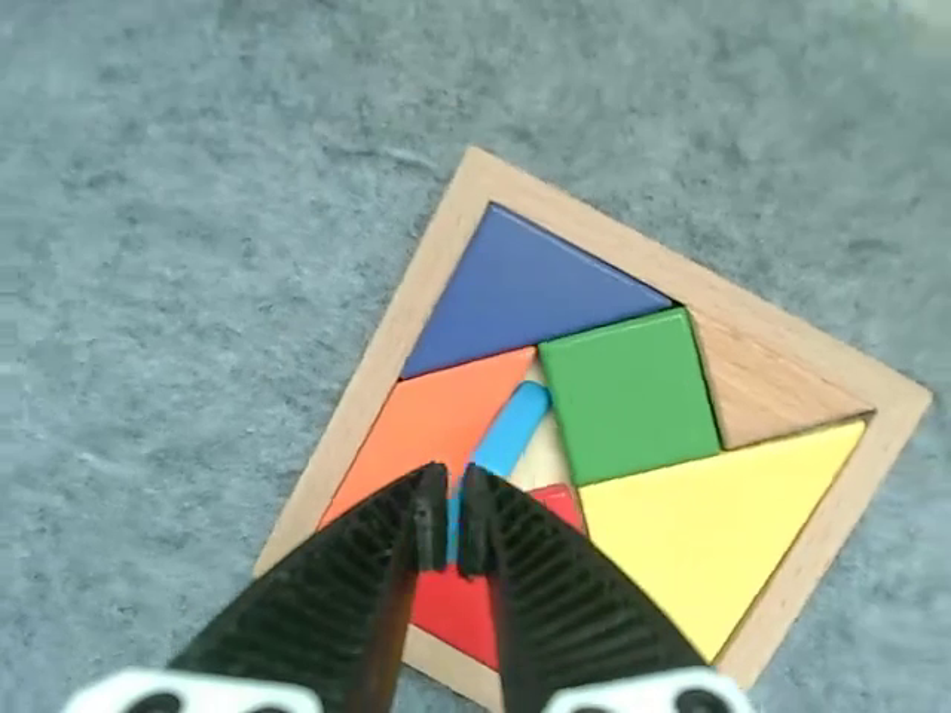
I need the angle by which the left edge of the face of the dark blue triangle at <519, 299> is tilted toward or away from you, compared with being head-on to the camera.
3 degrees away
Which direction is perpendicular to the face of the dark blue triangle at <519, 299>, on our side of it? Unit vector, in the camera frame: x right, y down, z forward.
(-0.11, 0.07, -0.99)
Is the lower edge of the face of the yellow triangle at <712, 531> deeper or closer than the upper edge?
Deeper
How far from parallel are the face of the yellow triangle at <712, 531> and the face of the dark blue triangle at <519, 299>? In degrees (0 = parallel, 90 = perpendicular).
2 degrees
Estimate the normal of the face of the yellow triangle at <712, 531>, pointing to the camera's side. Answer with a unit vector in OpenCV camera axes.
(-0.09, 0.08, -0.99)
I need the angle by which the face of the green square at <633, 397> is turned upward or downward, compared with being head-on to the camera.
6 degrees down
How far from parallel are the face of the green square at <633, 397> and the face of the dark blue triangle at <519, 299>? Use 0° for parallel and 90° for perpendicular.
2 degrees
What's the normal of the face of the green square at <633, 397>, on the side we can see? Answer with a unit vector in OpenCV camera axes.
(-0.08, 0.05, -1.00)
